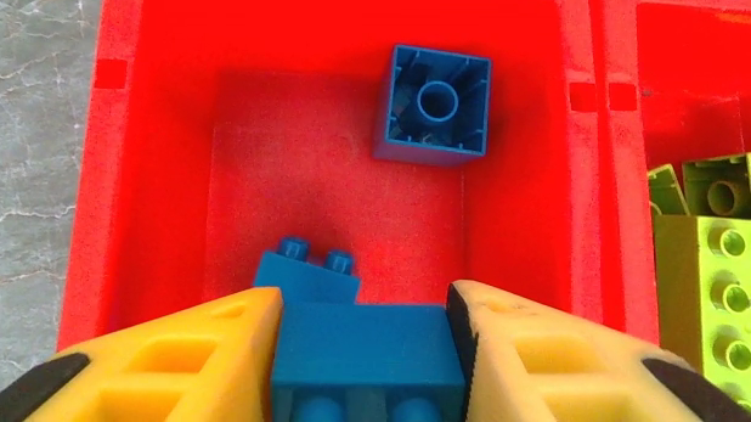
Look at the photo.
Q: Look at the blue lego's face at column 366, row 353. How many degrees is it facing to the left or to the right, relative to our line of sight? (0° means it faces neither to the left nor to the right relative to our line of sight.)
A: To the right by 6 degrees
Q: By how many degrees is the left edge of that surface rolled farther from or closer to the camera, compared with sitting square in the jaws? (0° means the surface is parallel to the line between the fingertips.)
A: Closer to the camera by 5 degrees
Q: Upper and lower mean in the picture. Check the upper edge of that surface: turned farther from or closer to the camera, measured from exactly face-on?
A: Farther from the camera
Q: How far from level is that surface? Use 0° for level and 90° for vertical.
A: 62 degrees
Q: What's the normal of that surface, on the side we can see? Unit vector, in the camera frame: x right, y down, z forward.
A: [0.07, -0.89, -0.45]
